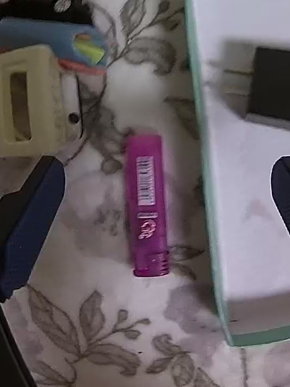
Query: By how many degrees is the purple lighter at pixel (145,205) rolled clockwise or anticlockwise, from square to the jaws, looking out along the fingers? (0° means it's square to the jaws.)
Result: 3° anticlockwise
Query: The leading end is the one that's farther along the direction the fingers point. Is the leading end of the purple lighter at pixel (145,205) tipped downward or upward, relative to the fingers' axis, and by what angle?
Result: 56° up
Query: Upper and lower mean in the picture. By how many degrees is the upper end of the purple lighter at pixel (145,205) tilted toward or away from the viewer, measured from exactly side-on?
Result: 4° toward
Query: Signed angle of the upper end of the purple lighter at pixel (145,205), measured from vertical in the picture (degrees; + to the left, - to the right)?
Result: 2
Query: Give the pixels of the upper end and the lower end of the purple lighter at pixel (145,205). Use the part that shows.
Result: (143,133) and (148,277)
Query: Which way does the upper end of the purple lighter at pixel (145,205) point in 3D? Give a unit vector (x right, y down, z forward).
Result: x=-0.03, y=-1.00, z=-0.03
